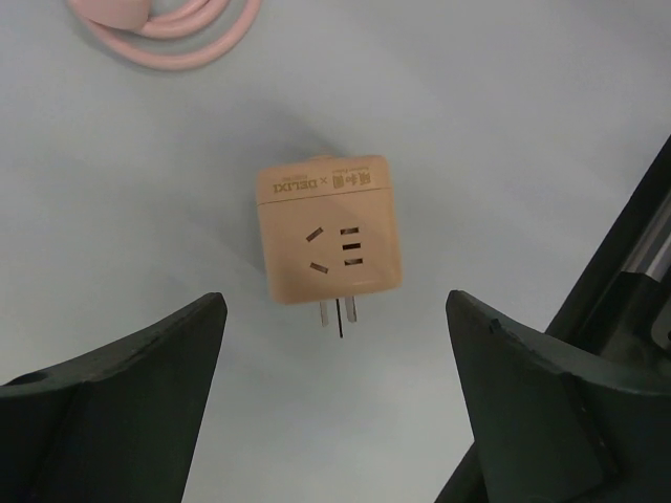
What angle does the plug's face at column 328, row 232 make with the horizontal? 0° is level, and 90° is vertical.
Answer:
3°
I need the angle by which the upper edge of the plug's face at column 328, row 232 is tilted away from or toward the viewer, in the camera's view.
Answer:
1° toward the viewer
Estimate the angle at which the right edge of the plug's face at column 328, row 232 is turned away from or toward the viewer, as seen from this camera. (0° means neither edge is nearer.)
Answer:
2° away from the viewer
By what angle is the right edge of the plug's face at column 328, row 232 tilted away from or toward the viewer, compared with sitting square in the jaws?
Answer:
3° away from the viewer
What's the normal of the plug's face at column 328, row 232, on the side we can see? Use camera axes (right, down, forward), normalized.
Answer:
(0.04, 0.06, -1.00)
